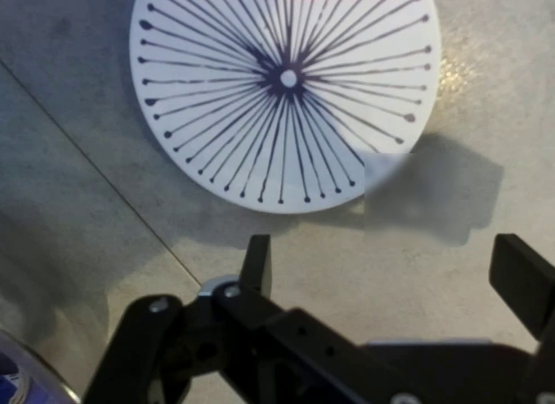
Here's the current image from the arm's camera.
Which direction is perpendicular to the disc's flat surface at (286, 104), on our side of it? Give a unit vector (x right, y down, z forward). x=-0.03, y=0.44, z=-0.90
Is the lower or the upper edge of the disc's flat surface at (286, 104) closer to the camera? upper
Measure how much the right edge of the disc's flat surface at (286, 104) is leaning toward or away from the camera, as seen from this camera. 1° toward
